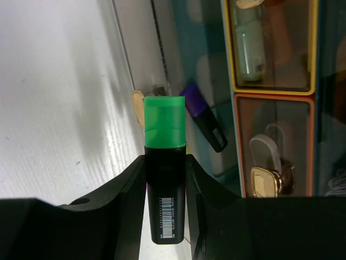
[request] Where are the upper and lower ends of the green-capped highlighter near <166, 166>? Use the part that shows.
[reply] <165, 96> and <167, 243>
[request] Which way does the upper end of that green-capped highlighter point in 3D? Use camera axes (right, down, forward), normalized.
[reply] (-0.01, -0.98, -0.19)
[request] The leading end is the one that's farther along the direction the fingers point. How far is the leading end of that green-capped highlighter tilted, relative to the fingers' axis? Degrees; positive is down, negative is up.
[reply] -51
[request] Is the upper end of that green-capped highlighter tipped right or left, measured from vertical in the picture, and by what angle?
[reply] 1 degree left.
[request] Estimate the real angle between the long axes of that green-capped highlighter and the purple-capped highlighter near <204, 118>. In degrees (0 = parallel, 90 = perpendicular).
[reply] 36 degrees.
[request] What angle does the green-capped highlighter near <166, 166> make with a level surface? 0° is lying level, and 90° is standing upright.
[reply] 2 degrees.
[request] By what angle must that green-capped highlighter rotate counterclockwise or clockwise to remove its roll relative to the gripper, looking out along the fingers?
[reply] 0 degrees.
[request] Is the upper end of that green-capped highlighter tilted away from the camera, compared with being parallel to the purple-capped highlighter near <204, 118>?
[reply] Yes.
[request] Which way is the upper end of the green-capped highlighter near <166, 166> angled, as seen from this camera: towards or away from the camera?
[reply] Towards.
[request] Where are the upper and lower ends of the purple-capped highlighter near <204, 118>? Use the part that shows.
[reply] <186, 86> and <222, 150>
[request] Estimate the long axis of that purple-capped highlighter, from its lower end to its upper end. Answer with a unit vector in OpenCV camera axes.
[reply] (-0.50, -0.73, -0.48)
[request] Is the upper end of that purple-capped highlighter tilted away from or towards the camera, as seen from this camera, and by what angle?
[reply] 31 degrees towards.
